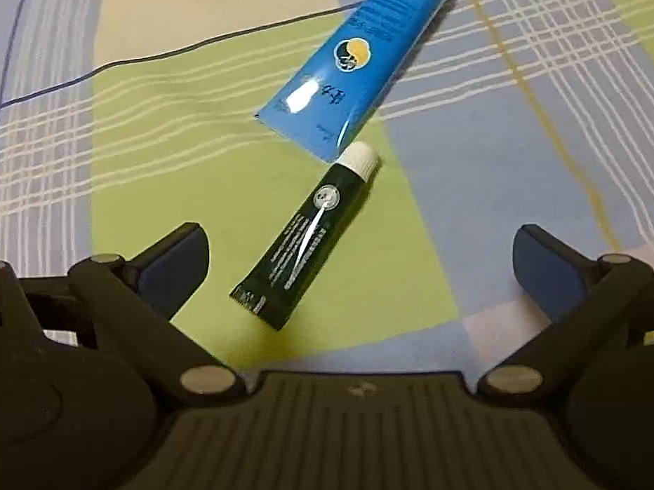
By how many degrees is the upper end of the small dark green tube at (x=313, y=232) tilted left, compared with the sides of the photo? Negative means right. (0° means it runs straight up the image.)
-35
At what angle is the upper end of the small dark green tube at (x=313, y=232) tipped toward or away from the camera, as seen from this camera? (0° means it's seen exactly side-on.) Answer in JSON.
{"direction": "away", "degrees": 2}
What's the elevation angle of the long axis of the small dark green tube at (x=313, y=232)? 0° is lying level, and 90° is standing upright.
8°
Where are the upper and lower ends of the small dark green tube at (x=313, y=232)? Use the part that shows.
(x=372, y=147) and (x=254, y=316)
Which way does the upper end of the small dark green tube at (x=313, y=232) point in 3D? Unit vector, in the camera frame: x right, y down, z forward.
[0.56, -0.83, 0.04]
